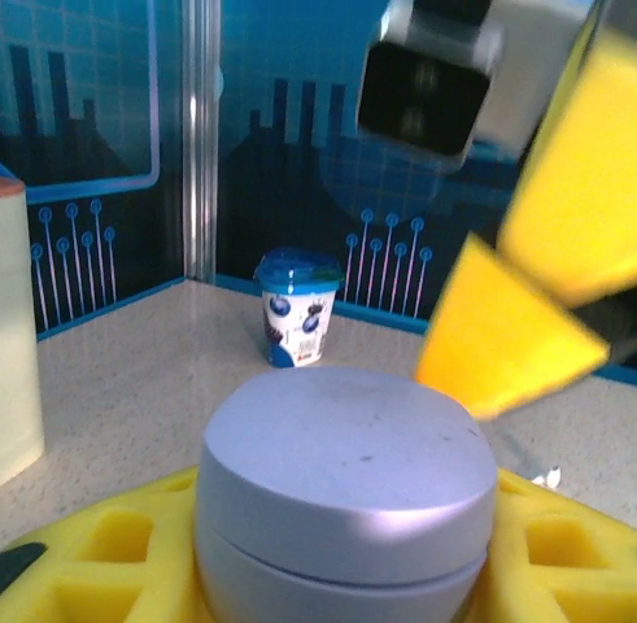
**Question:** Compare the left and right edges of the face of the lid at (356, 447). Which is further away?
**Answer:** the right edge

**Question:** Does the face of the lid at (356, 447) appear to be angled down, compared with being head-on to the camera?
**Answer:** no

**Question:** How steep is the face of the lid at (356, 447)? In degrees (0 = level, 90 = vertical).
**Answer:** 6°

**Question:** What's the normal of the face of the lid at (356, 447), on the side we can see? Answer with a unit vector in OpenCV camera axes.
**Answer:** [0.09, -0.96, -0.27]

